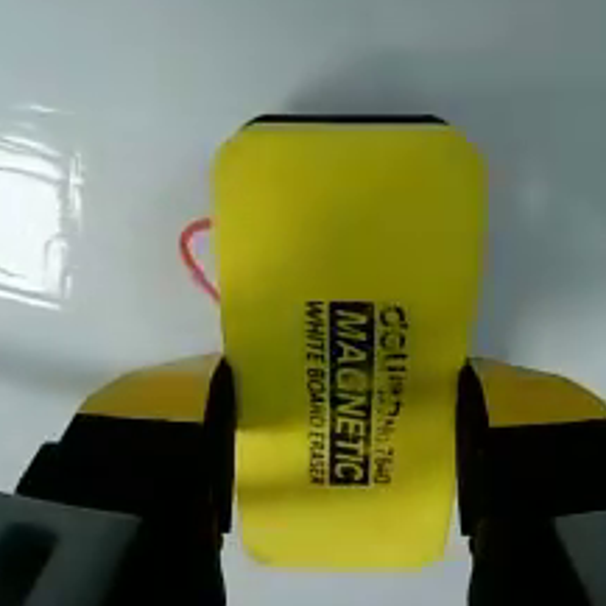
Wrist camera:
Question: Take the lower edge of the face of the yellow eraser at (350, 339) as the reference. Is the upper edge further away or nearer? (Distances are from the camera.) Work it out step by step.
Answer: Normal (right, down, forward): x=-0.09, y=0.39, z=-0.92
Result: Nearer

